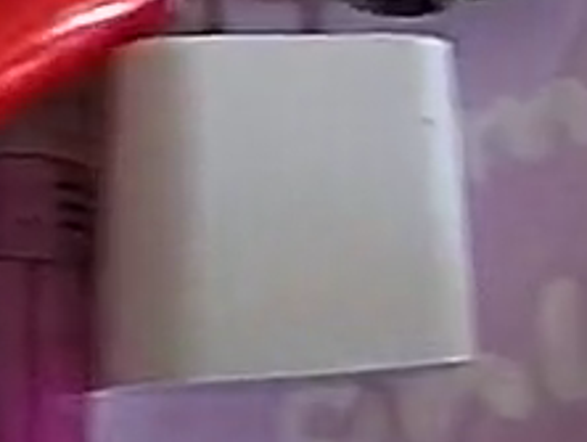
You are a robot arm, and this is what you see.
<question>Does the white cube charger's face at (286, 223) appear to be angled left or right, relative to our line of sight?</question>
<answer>right</answer>
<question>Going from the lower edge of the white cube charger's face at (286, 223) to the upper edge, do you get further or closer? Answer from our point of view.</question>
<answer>further</answer>
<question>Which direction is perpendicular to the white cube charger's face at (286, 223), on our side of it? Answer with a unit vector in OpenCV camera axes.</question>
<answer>x=0.31, y=-0.16, z=-0.94</answer>
